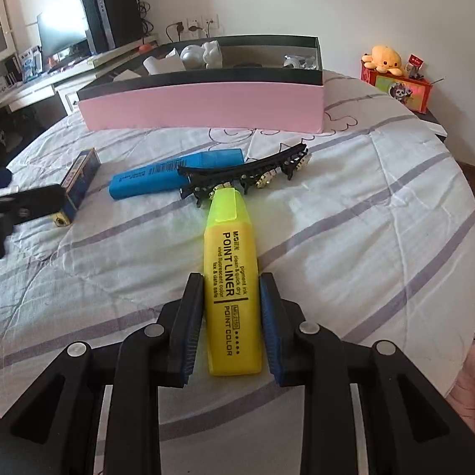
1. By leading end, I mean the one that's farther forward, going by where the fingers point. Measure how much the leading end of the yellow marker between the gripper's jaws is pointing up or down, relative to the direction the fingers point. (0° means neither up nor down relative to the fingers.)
up by 38 deg
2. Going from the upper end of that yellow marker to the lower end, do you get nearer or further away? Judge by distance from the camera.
nearer
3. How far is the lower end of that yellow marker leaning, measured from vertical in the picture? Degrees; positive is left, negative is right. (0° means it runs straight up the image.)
-4
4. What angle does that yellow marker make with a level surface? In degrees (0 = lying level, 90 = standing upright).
7 deg
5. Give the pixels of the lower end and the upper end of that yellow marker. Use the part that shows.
x=238, y=374 and x=224, y=188
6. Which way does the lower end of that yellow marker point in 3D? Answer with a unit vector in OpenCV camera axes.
[0.08, 0.84, -0.53]
